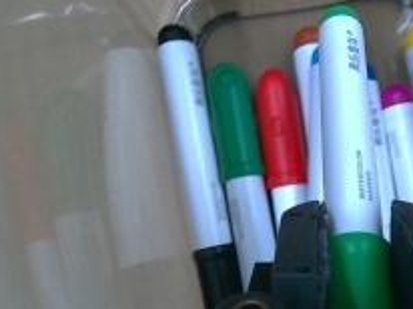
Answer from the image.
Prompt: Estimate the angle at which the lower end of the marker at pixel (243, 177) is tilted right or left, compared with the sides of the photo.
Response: 9° right

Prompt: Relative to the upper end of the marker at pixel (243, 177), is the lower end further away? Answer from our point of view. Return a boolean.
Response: False

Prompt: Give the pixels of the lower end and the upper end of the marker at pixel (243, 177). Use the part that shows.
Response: (261, 286) and (224, 63)

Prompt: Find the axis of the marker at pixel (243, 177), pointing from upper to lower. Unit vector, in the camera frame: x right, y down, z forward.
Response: x=0.13, y=0.95, z=-0.28

